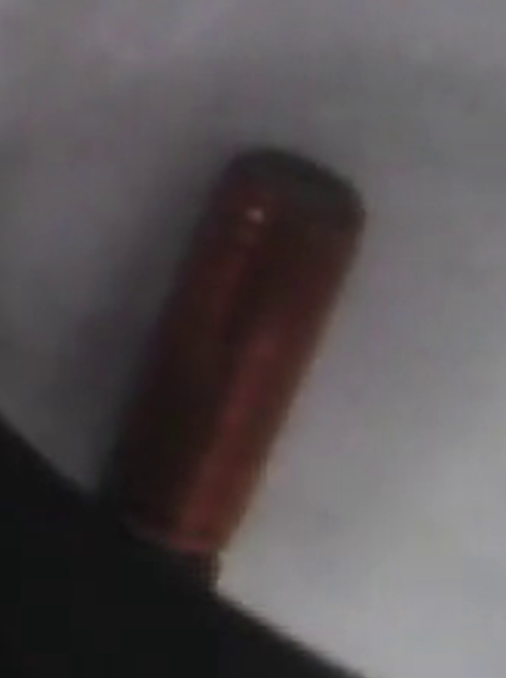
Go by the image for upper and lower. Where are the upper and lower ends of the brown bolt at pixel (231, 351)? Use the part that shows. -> (305, 158) and (156, 550)
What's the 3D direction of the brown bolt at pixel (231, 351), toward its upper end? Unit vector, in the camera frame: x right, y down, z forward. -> [0.33, -0.82, -0.46]
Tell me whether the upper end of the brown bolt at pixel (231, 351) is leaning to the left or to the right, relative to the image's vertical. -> right
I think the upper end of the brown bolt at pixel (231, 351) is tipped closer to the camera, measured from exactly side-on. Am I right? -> yes
